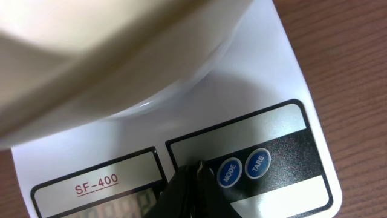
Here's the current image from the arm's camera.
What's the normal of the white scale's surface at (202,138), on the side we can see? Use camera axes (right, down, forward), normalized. (-0.05, 0.00, -1.00)
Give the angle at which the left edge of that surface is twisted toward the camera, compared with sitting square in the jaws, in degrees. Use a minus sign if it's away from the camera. -2
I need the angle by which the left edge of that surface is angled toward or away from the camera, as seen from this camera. 0 degrees
